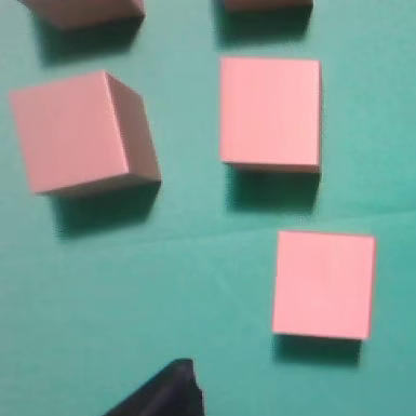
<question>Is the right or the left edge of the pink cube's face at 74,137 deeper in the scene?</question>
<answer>Left</answer>
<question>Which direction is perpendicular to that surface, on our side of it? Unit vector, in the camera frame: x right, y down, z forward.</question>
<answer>[-0.25, -0.01, -0.97]</answer>
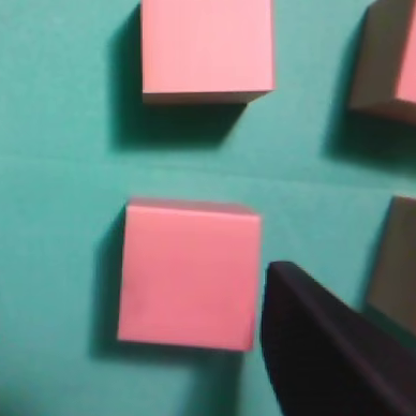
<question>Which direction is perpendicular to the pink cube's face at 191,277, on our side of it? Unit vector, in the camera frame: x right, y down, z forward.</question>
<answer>[0.08, 0.10, -0.99]</answer>
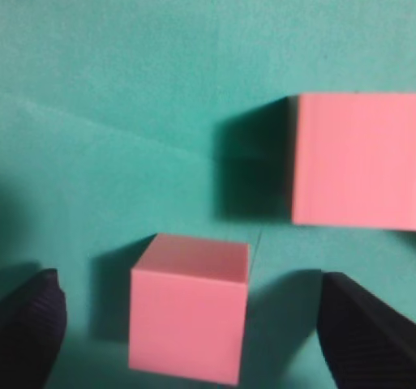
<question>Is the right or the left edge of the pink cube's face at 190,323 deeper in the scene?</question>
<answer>Left</answer>
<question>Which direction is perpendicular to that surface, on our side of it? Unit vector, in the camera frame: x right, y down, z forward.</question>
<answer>[-0.12, 0.25, -0.96]</answer>
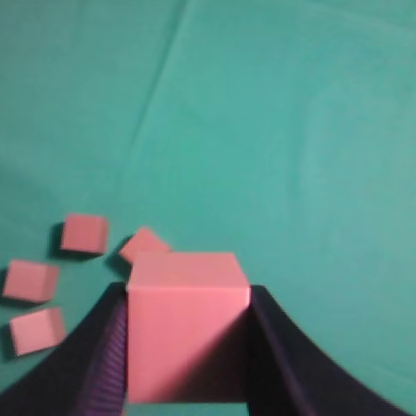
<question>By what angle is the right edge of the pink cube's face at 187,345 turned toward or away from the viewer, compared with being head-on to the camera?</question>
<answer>Away by 5 deg</answer>
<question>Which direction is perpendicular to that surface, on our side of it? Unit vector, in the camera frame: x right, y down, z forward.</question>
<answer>[0.12, 0.18, -0.98]</answer>
